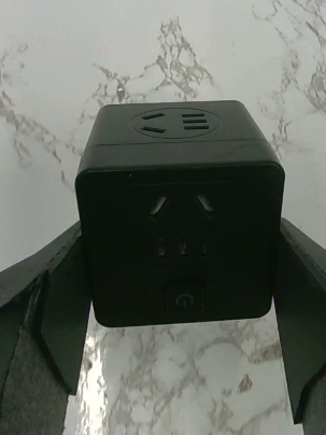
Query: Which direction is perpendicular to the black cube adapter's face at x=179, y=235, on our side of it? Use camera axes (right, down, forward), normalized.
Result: x=0.02, y=0.50, z=-0.87
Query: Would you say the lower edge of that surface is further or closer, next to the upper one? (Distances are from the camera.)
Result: Further.
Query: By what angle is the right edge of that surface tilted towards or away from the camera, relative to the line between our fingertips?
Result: Away from the camera by 4 degrees.
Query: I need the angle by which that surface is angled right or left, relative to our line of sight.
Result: Right by 4 degrees.
